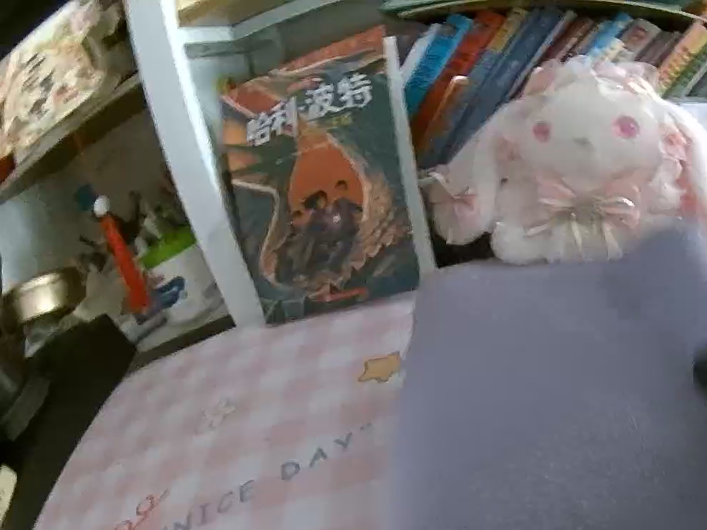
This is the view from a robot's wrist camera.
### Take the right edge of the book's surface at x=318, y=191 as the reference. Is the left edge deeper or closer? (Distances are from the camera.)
Deeper

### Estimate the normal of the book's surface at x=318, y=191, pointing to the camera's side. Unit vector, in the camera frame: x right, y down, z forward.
[-0.45, 0.18, -0.88]

